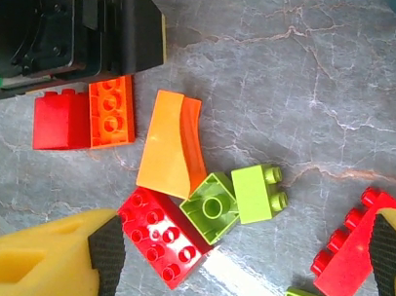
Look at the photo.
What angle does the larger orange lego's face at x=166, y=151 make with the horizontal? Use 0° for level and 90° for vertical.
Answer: 1°
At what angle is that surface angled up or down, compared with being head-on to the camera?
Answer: 2° up
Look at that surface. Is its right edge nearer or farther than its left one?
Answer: Nearer
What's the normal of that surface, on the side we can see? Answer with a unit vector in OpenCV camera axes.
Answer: x=-0.38, y=-0.03, z=-0.92
